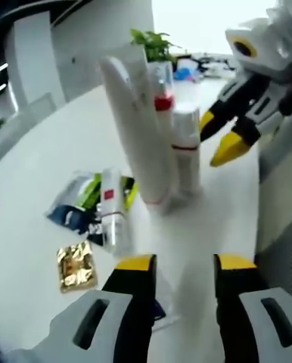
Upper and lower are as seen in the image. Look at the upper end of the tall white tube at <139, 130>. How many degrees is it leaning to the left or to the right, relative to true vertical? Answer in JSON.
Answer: {"direction": "left", "degrees": 2}
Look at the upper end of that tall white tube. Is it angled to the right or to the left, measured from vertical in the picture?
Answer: left
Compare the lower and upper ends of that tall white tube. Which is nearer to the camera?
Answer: upper
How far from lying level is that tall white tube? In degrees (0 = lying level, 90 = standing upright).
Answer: 87°
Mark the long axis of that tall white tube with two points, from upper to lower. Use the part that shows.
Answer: <120, 48> and <164, 213>
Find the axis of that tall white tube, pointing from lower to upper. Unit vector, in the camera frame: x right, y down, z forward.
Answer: x=-0.25, y=-0.68, z=-0.68
